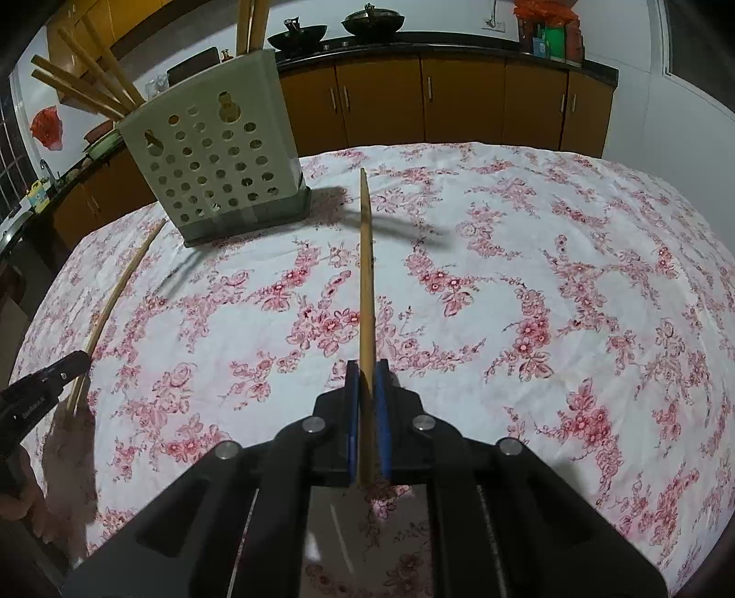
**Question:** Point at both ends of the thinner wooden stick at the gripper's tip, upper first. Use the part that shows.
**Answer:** (x=366, y=169) and (x=368, y=486)

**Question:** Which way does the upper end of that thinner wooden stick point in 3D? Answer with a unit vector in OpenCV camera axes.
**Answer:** (-0.01, -0.76, 0.65)

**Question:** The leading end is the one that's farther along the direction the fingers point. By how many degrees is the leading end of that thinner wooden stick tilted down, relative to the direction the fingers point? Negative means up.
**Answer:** -35

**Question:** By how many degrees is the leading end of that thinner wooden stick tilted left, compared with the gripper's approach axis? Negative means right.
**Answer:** 0

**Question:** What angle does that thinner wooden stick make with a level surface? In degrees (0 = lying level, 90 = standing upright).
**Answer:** 1°

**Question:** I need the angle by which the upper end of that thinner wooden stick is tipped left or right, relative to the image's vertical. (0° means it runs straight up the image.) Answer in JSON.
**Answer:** {"direction": "none", "degrees": 0}

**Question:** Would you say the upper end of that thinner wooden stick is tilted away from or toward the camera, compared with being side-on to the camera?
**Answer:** away

